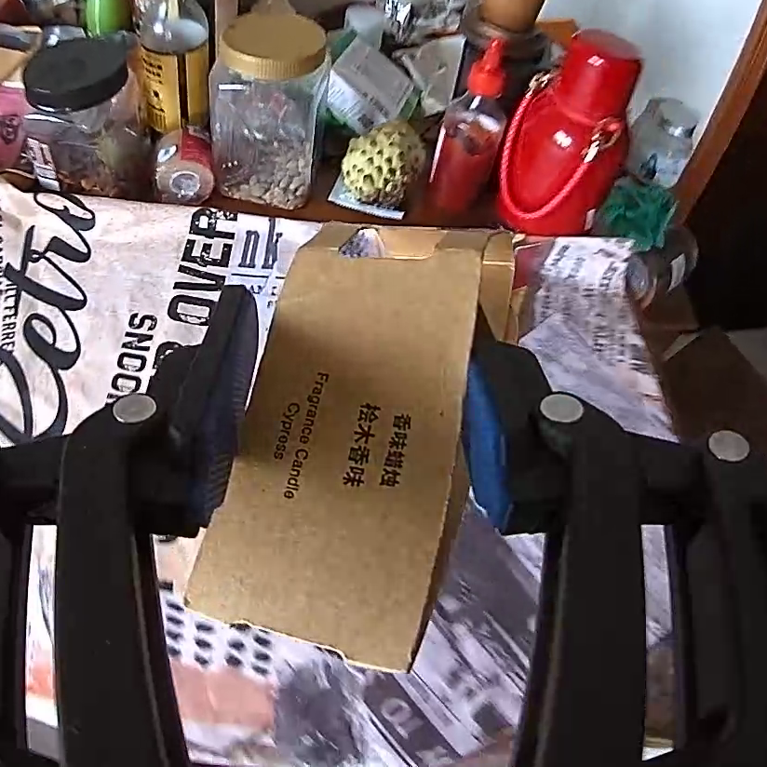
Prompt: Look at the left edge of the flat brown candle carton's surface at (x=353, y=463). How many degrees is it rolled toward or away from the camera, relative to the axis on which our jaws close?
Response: away from the camera by 10°

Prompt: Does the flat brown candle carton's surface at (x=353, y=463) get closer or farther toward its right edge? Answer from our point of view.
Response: closer

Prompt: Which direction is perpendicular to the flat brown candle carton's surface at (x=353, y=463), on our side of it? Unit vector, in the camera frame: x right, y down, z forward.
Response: [-0.11, -0.20, -0.97]

